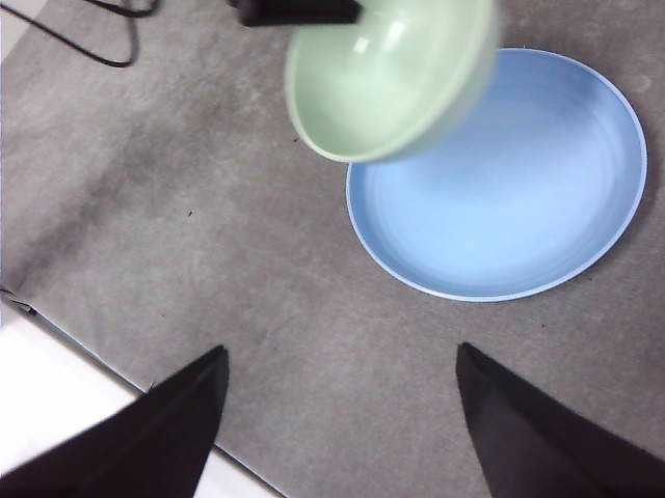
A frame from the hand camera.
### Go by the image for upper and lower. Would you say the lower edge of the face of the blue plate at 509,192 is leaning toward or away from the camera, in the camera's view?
Toward the camera

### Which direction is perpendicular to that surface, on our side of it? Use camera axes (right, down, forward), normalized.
x=-0.37, y=-0.39, z=-0.84

